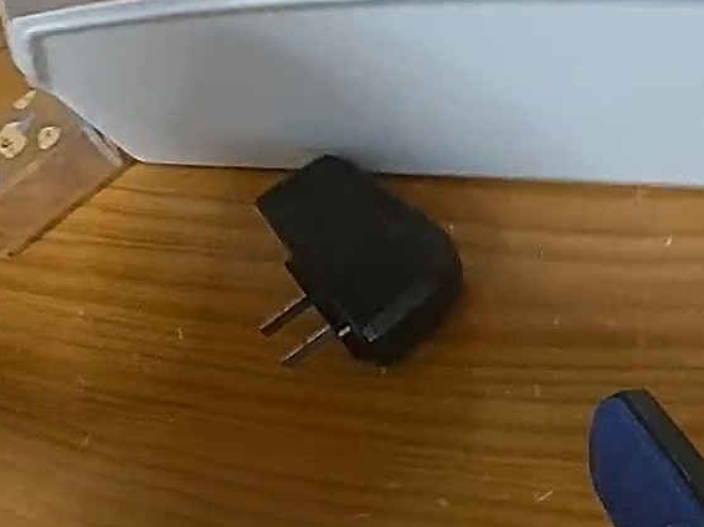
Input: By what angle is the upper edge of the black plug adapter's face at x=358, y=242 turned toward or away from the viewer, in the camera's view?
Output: Away by 35°
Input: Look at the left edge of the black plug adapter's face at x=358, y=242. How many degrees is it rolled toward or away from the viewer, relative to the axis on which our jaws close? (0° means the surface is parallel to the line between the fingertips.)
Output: Away by 22°
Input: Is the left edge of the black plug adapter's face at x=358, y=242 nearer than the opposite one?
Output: No
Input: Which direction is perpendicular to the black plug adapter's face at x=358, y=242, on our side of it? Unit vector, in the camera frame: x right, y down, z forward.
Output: x=-0.30, y=-0.53, z=-0.79
